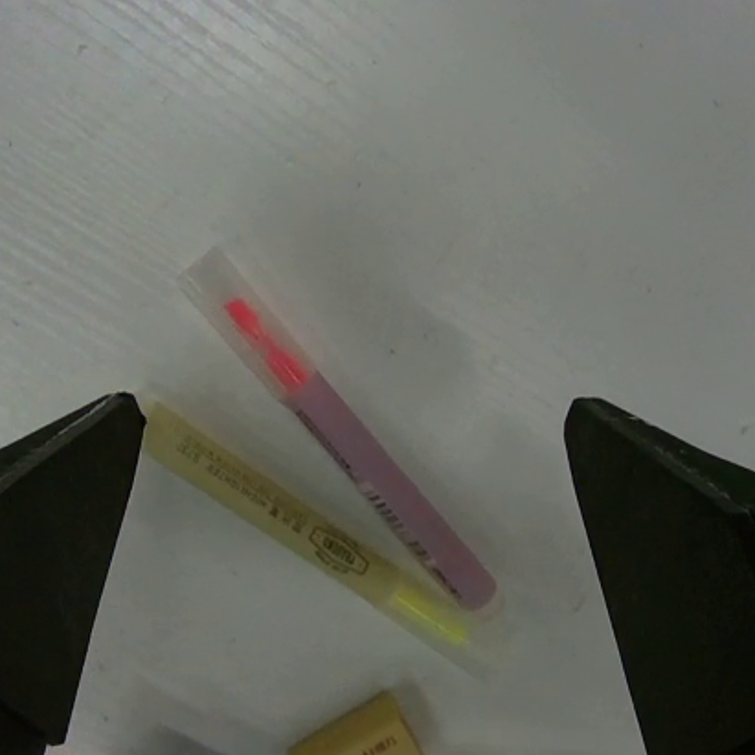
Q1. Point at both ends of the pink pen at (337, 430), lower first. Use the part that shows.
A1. (488, 607) and (196, 262)

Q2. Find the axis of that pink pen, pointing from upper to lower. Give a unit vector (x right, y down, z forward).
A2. [0.62, 0.75, 0.25]

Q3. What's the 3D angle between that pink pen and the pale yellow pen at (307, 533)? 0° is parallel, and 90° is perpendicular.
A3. 13°

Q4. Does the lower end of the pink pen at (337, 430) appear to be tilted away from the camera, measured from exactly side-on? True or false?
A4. true

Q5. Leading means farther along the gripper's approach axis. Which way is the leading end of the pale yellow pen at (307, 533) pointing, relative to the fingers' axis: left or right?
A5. left

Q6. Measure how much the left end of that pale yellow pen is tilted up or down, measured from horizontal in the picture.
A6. up by 34°

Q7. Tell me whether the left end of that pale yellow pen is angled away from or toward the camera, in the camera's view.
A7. toward

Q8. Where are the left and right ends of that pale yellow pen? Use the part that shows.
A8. (135, 414) and (491, 658)

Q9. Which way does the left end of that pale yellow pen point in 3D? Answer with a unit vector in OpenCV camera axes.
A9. [-0.77, -0.58, -0.26]

